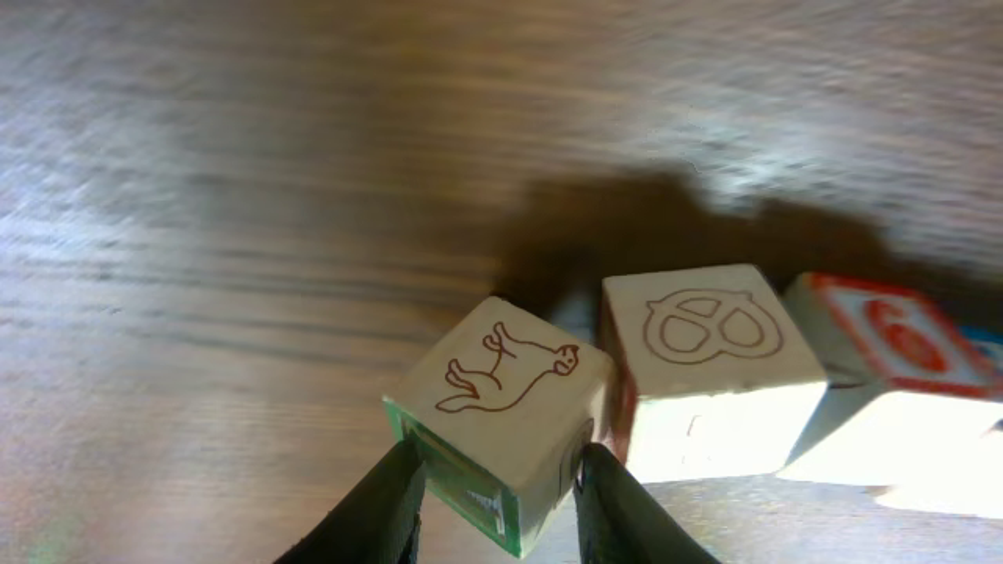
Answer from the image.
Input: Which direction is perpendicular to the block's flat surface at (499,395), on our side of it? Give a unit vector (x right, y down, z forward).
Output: [-0.04, -0.65, -0.76]
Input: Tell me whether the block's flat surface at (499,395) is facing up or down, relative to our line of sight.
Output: Up.
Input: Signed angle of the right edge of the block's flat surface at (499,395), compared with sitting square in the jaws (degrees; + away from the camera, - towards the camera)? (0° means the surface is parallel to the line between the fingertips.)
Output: -3
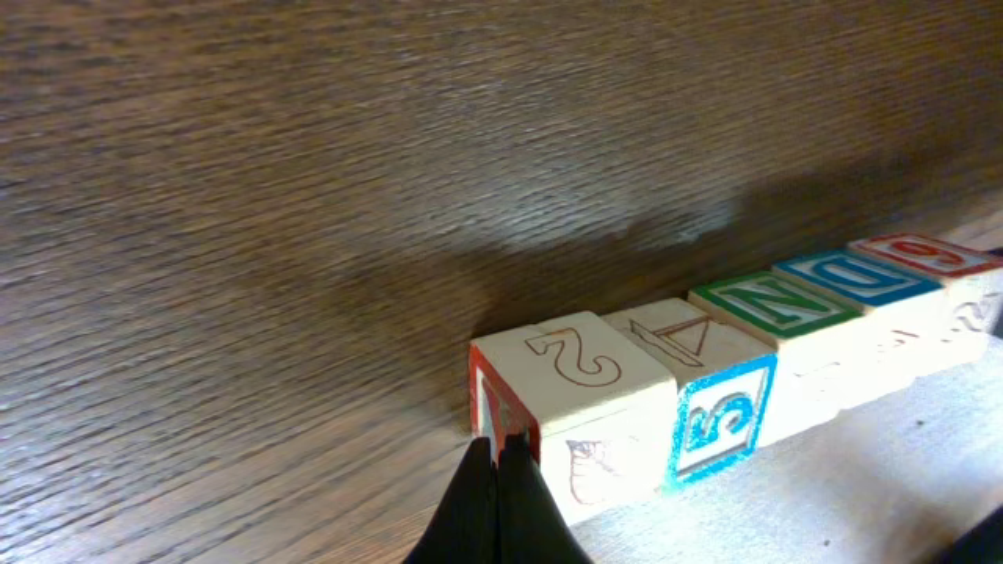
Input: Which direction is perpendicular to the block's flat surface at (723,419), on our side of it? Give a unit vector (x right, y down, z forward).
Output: [0.43, 0.32, -0.84]
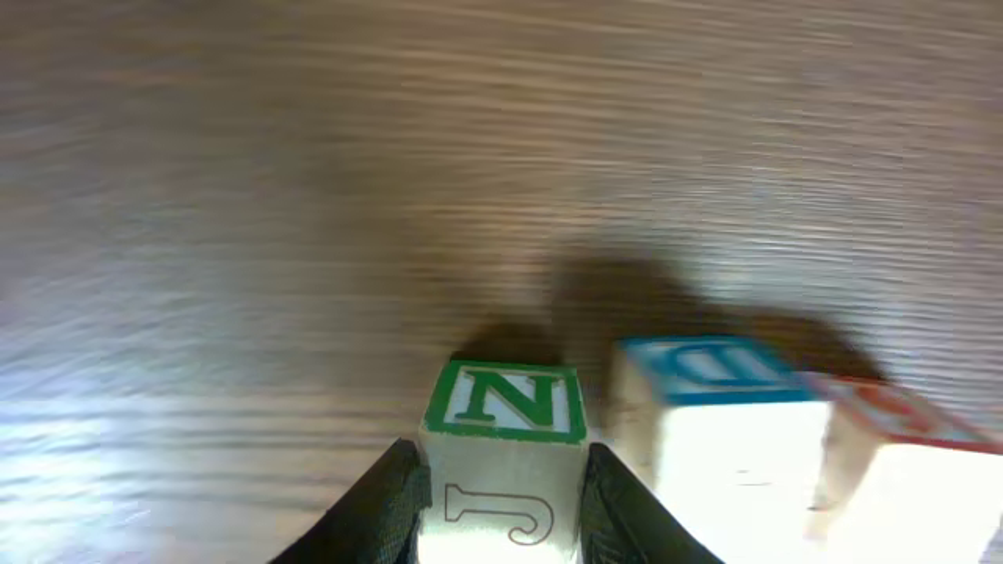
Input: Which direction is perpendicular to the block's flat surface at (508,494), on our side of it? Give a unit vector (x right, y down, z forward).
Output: [-0.02, 0.22, -0.98]
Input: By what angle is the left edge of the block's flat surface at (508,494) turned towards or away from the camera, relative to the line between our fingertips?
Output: 1° away.
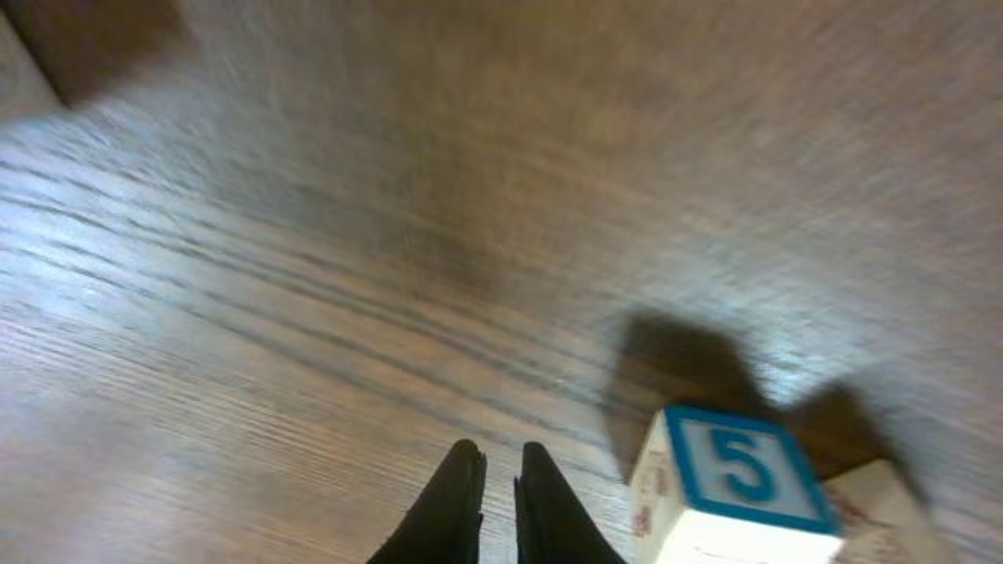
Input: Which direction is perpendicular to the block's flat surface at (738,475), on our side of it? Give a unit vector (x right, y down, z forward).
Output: [0.15, -0.88, -0.45]
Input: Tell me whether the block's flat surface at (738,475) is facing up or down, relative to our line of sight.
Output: Up.
